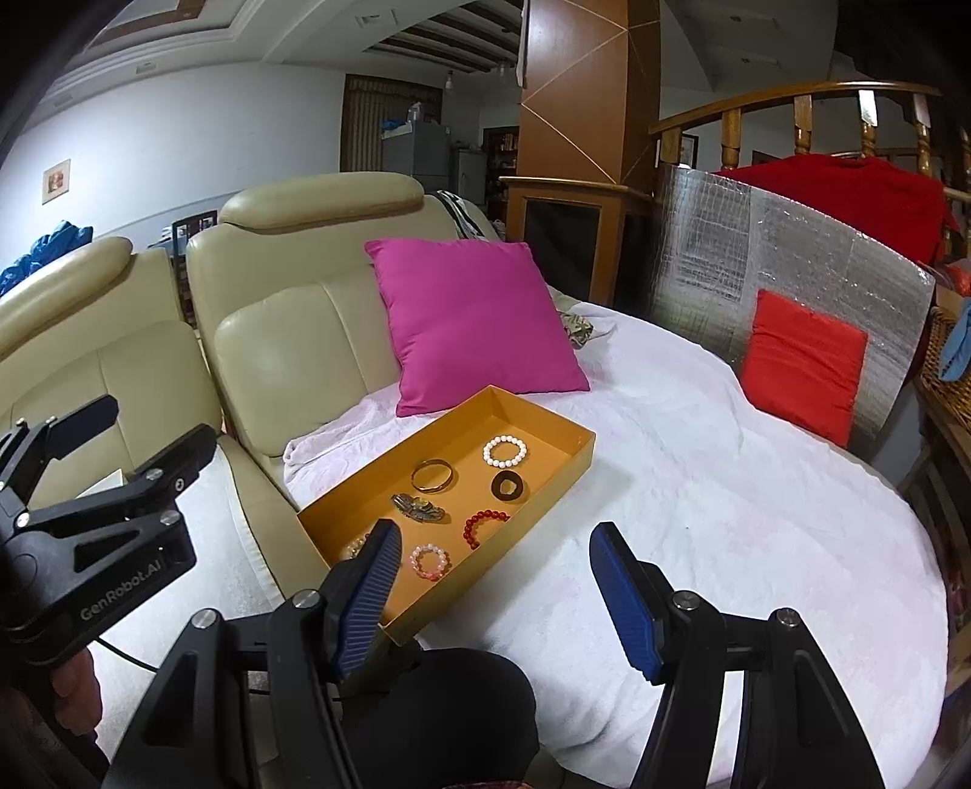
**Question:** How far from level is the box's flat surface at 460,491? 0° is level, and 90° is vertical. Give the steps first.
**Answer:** Normal (right, down, forward): x=-0.05, y=-0.82, z=-0.57
Up: x=0.02, y=-0.86, z=-0.51
Result: 6°.

